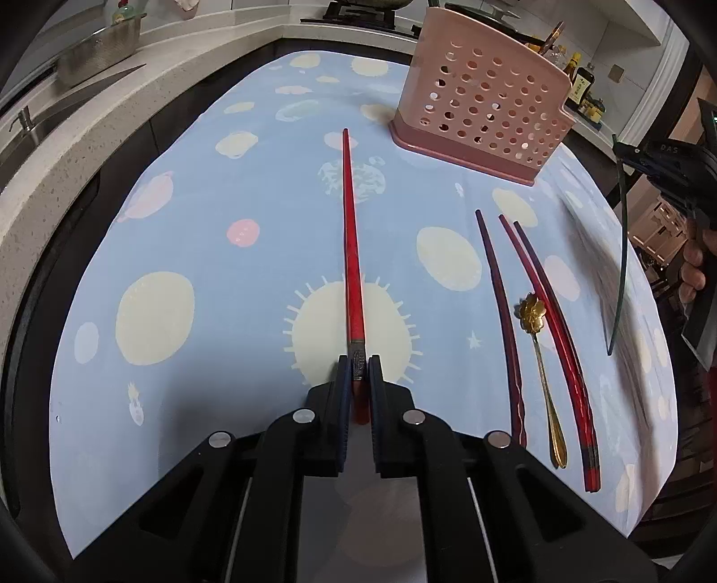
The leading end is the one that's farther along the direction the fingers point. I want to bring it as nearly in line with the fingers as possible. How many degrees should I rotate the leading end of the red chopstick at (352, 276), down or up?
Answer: Turn it 46° down.
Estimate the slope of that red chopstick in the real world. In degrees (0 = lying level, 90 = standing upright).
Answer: 0°.
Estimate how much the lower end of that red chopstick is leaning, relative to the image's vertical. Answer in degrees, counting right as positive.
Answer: 3
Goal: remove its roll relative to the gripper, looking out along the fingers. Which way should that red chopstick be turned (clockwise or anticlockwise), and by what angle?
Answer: Turn it 4° clockwise.
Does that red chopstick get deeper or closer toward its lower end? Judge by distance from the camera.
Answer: Closer.
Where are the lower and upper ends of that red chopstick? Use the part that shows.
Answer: (360, 424) and (345, 128)
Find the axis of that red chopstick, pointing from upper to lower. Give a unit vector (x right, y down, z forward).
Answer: [0.06, 0.88, -0.48]
